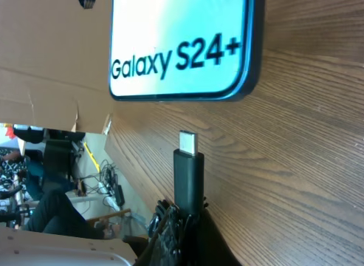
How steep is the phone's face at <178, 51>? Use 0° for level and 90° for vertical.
7°.
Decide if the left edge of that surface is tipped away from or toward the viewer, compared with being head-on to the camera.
Away.
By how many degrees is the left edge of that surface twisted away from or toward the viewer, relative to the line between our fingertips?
Away by 42°.
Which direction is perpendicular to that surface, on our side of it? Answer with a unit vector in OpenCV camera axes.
(-0.71, -0.02, -0.70)
